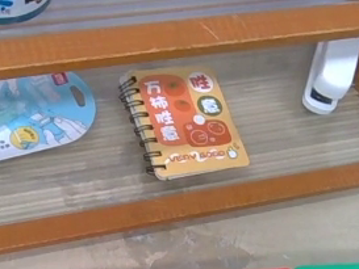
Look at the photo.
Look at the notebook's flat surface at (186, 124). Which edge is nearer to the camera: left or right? the left edge
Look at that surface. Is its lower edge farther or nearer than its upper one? nearer
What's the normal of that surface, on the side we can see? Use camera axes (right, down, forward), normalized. [0.25, -0.61, -0.75]
